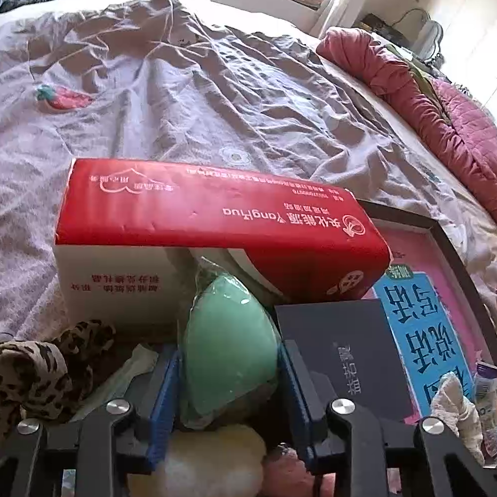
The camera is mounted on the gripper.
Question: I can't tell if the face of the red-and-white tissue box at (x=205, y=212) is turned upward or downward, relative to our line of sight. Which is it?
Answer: upward

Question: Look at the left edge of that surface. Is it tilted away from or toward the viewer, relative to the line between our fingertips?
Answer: toward the viewer

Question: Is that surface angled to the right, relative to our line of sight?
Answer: yes

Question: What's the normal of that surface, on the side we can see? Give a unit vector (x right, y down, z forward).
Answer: x=0.34, y=-0.64, z=-0.69

